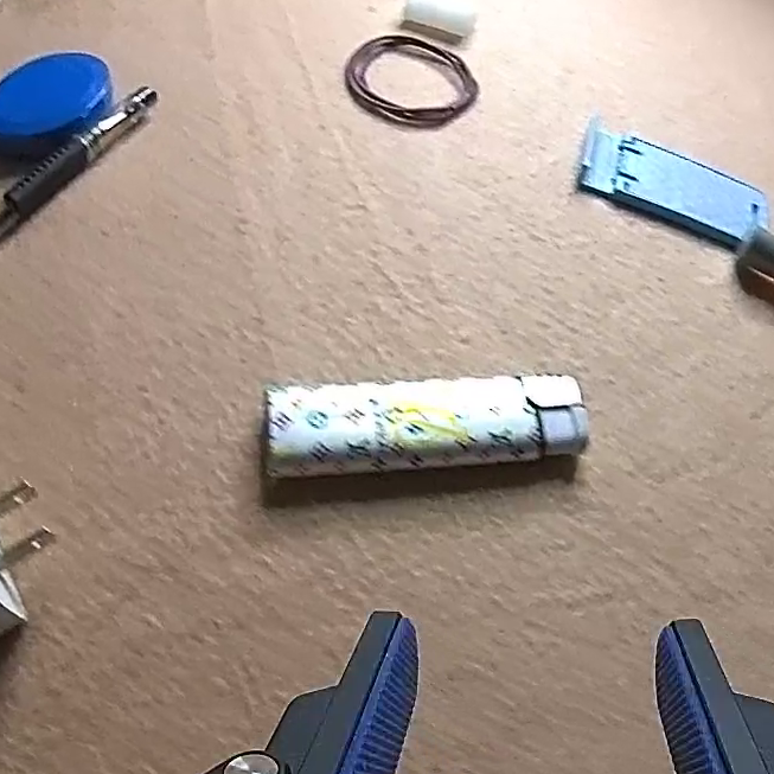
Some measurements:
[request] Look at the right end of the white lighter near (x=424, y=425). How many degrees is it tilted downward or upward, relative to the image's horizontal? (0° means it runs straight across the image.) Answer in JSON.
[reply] {"direction": "up", "degrees": 4}
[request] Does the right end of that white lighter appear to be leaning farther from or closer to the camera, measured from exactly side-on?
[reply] Farther.
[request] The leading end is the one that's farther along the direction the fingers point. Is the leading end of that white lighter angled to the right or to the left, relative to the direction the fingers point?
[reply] Right.
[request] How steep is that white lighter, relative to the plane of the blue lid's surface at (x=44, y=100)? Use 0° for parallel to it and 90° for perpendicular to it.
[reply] 0 degrees.
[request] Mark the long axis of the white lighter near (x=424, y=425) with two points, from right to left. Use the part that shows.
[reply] (x=587, y=415) and (x=262, y=435)
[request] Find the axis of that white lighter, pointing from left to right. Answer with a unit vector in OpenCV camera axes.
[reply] [0.99, -0.05, 0.16]
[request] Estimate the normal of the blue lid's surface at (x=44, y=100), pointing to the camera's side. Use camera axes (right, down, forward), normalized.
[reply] [0.12, -0.50, -0.86]
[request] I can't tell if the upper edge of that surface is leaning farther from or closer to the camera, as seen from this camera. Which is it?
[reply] Farther.
